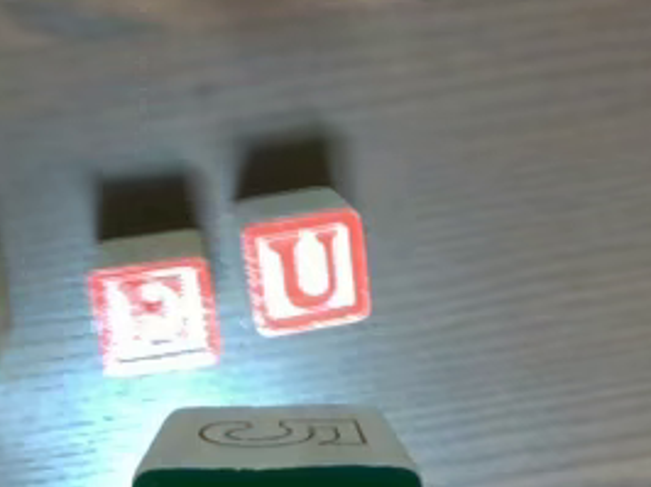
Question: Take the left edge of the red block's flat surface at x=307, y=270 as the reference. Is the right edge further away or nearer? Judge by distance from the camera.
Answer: Further away

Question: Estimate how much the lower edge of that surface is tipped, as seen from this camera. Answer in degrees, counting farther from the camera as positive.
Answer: 17

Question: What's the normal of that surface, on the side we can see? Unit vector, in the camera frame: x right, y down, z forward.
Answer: [0.22, 0.25, -0.94]

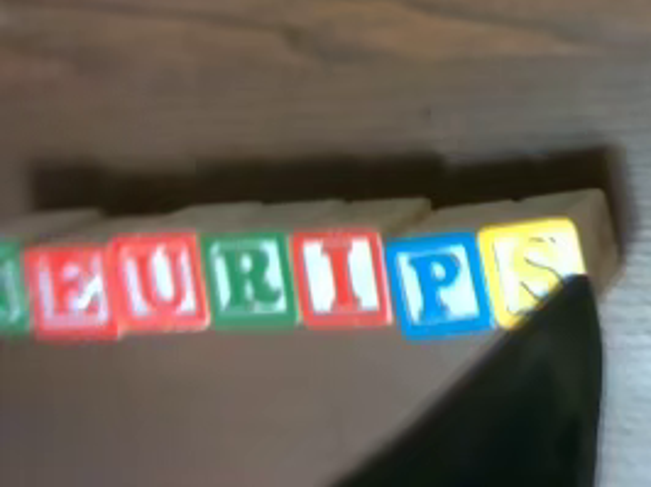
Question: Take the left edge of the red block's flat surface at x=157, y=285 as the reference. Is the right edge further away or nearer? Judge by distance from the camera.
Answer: Nearer

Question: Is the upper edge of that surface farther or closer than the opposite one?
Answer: Closer

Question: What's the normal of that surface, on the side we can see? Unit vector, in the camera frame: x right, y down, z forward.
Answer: [-0.56, 0.31, -0.77]

